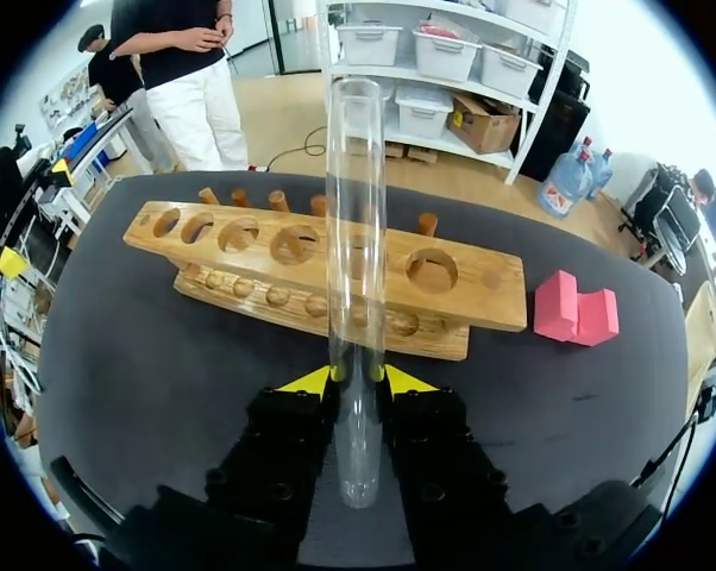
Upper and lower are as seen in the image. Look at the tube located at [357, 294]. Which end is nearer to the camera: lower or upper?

upper

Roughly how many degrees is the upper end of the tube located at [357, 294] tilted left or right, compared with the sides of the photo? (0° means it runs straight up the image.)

1 degree left

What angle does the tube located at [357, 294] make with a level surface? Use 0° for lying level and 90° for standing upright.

30 degrees

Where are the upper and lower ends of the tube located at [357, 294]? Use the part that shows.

[357, 78] and [362, 507]

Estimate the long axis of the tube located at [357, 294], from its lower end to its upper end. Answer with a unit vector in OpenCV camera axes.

x=-0.01, y=-1.00, z=-0.09

